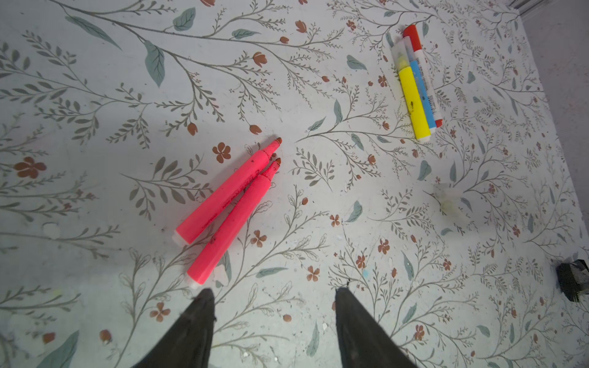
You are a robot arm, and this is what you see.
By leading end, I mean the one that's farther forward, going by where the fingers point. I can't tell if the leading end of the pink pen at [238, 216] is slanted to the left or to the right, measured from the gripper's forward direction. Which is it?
Right.

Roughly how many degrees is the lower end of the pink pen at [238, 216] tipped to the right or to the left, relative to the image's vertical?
Left by 35°.

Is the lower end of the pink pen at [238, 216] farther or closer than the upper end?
Closer.

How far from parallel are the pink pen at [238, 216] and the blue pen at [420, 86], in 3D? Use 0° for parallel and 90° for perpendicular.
49°.

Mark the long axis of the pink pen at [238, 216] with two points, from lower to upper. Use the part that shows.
[190, 284] and [279, 158]

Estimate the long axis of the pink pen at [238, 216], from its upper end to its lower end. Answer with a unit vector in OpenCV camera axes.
(-0.51, 0.76, -0.40)

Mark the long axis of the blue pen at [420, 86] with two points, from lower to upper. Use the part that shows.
[434, 133] and [405, 36]

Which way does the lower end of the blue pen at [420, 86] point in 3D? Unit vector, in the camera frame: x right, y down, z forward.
(0.22, 0.97, -0.09)

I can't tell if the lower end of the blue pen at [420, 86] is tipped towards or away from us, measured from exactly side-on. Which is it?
Towards.

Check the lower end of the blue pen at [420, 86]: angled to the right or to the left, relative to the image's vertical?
Right.

